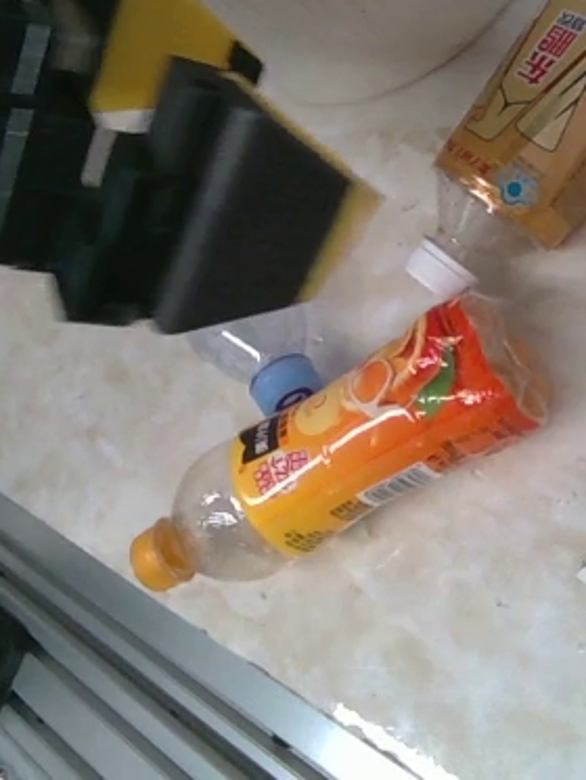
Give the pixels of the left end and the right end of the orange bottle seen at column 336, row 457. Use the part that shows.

column 137, row 576 and column 524, row 344

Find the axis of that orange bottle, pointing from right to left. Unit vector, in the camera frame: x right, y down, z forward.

[-0.76, 0.49, 0.43]

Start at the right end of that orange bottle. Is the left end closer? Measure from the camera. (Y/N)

N

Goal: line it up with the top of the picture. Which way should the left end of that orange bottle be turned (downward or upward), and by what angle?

Turn it 31° upward.

